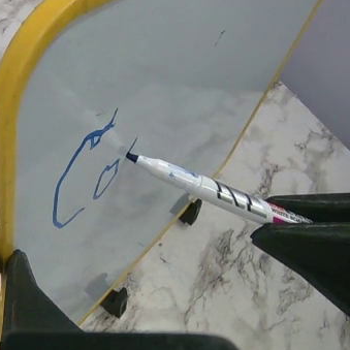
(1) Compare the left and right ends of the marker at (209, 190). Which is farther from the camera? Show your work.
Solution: Ends: left (126, 155); right (306, 230)
Axis, right to left (right, down, forward): x=-0.86, y=-0.39, z=-0.34
Result: the right end
